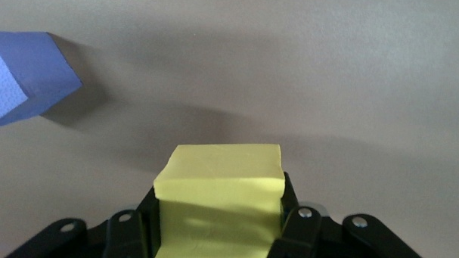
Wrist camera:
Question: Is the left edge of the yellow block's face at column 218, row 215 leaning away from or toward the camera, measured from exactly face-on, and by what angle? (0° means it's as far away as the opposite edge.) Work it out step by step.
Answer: Normal (right, down, forward): x=-0.04, y=0.24, z=-0.97
Result: away from the camera by 5 degrees

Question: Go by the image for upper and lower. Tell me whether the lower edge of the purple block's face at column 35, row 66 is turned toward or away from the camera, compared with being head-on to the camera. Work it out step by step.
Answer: Normal (right, down, forward): x=0.82, y=-0.46, z=-0.33
Result: toward the camera

